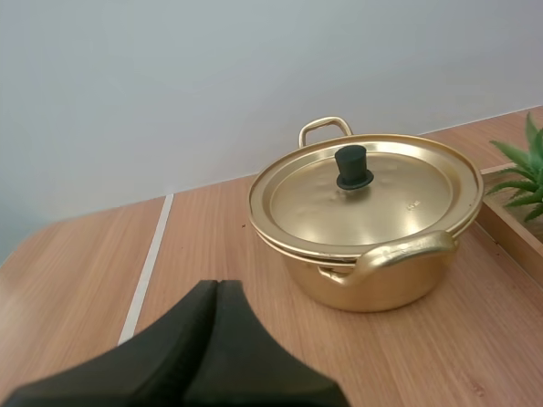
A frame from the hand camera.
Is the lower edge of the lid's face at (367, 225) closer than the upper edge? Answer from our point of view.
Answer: yes
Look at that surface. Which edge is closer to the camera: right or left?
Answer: right
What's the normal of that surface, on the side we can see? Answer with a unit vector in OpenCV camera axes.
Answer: (-0.23, -0.83, -0.51)
